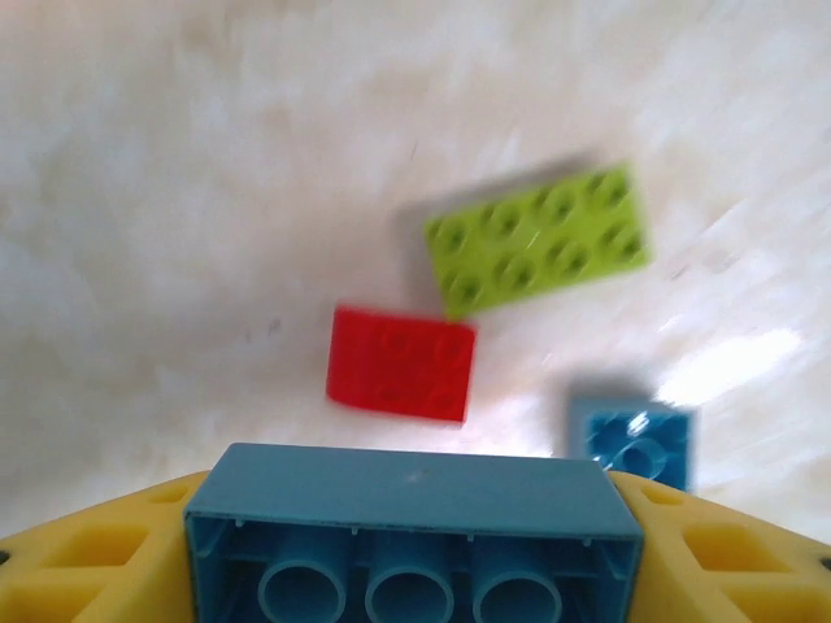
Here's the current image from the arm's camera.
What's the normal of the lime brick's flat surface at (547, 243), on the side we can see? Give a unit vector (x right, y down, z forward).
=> [-0.05, 0.03, -1.00]
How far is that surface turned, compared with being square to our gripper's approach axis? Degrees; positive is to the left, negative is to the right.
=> 4
